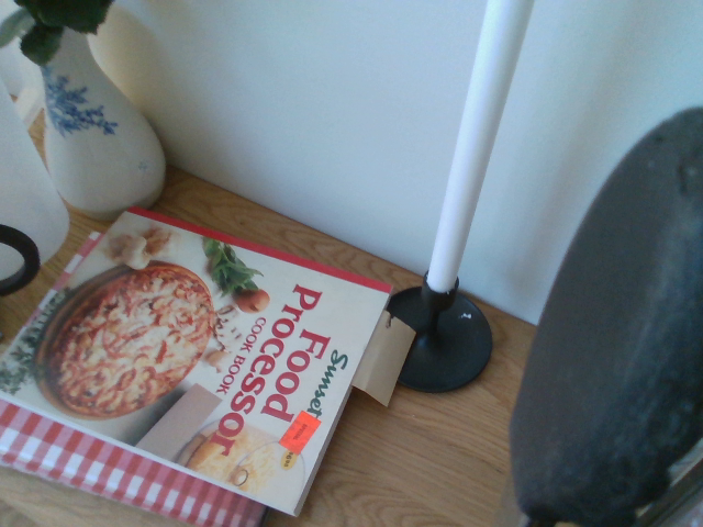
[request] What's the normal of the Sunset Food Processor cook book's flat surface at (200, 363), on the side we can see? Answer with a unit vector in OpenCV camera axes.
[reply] (-0.02, -0.56, -0.83)
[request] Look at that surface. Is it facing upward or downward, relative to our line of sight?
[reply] upward
